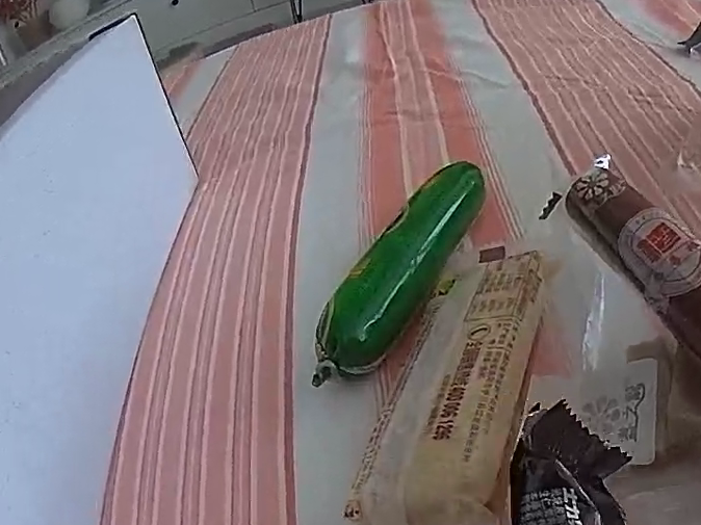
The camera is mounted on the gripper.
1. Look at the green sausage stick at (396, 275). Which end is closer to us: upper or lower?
Lower.
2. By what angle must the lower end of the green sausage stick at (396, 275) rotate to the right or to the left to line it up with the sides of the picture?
Turn it right by 34°.
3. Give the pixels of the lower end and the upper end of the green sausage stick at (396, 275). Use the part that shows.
(324, 391) and (476, 165)
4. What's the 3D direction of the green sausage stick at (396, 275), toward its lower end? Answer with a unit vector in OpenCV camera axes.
x=-0.47, y=0.66, z=-0.59
